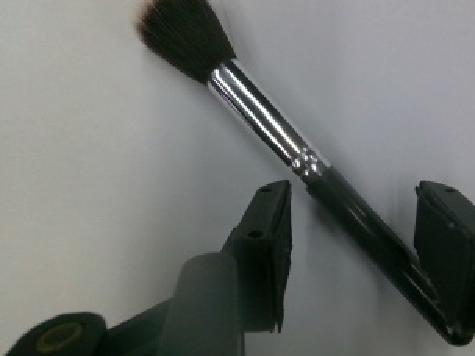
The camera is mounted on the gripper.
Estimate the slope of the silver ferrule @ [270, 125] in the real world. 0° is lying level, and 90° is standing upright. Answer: 0°
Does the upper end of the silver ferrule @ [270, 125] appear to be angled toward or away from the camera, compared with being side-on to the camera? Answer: away
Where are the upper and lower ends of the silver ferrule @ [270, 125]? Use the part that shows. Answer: [214, 69] and [320, 176]
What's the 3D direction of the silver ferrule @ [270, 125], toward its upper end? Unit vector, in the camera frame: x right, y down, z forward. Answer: [-0.68, -0.71, 0.17]
